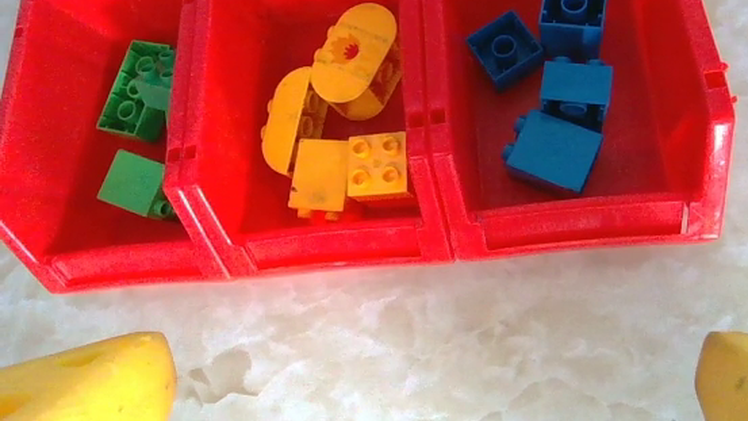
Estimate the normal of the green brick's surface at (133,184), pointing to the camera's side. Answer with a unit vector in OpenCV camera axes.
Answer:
x=-0.30, y=-0.16, z=-0.94
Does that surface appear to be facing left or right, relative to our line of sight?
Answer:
Left.
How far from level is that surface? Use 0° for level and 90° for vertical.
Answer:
2°.
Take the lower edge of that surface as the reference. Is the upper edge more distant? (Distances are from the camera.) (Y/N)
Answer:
Y
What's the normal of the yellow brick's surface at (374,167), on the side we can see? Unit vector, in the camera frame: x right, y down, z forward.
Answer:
x=-0.34, y=-0.15, z=-0.93
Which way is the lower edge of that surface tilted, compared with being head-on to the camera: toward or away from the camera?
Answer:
Toward.
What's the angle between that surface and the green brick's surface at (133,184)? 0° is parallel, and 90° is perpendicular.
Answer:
2°.
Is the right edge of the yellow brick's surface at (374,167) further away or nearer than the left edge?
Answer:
Nearer.
